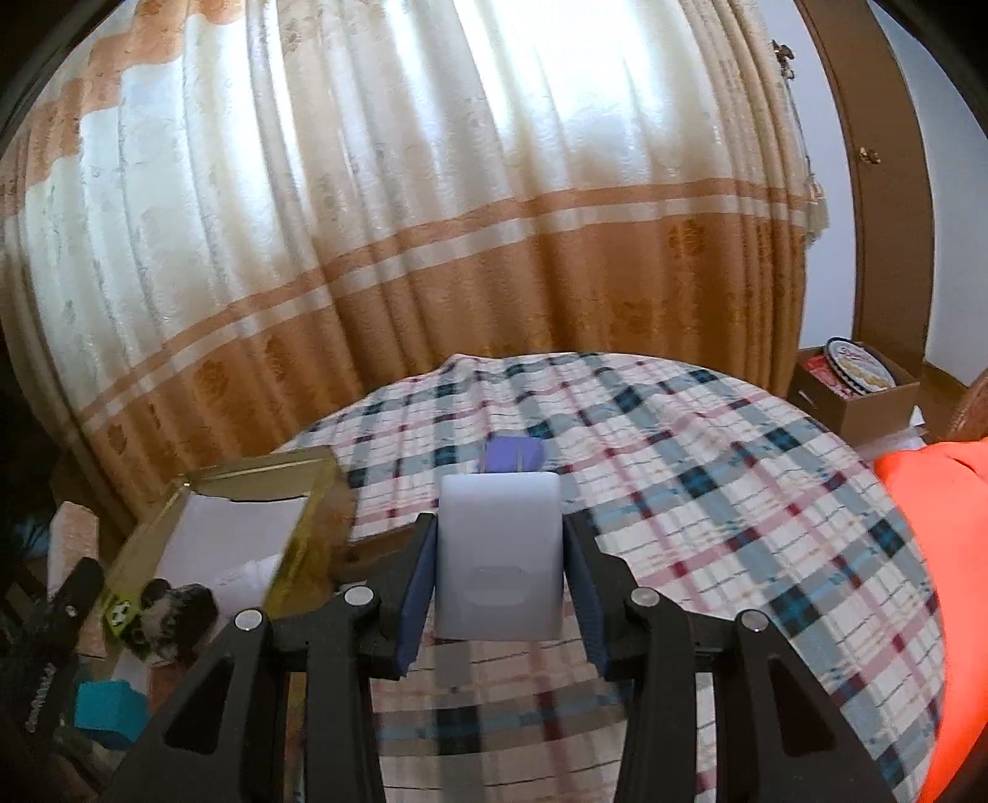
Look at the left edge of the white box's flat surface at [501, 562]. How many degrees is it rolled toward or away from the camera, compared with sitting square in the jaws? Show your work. Normal (right, down, forward): [-0.07, -0.47, -0.88]
Line between the fingertips: [1.00, 0.00, -0.01]
Result: away by 4 degrees
